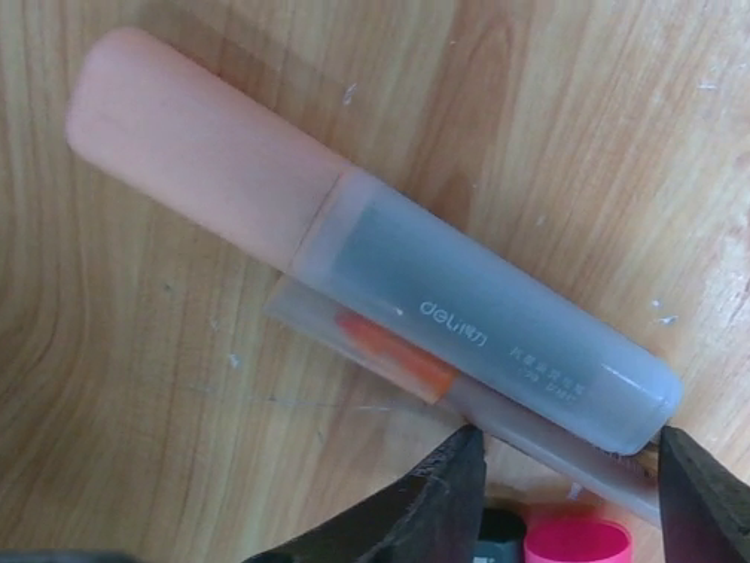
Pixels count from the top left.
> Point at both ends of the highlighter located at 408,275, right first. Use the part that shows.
665,425 and 73,78
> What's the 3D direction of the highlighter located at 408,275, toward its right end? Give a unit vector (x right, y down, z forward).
x=0.86, y=0.50, z=-0.04
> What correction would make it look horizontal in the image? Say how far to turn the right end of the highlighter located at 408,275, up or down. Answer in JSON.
{"turn": "up", "degrees": 30}
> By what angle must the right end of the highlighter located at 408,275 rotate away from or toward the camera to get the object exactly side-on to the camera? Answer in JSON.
{"turn": "none", "degrees": 0}
